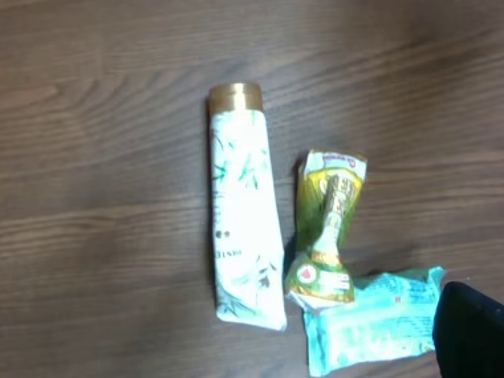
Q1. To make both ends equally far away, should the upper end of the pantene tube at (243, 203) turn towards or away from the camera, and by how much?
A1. turn it towards the camera by 1 degree

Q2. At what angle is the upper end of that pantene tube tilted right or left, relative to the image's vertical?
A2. left by 4 degrees

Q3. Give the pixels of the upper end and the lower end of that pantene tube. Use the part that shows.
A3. (235, 83) and (252, 331)

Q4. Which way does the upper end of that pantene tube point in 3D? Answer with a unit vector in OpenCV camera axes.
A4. (-0.07, -1.00, 0.04)

